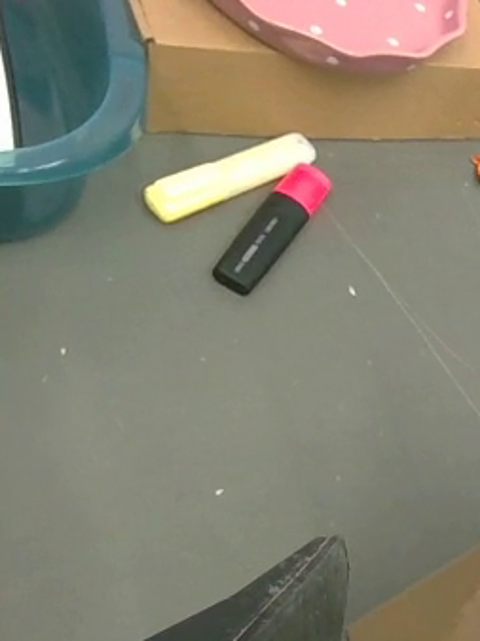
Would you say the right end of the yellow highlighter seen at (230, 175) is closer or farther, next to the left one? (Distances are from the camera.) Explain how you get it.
Ends: right (311, 144); left (147, 206)
Axis, left to right (right, down, forward): x=0.77, y=-0.43, z=0.47
Result: Farther
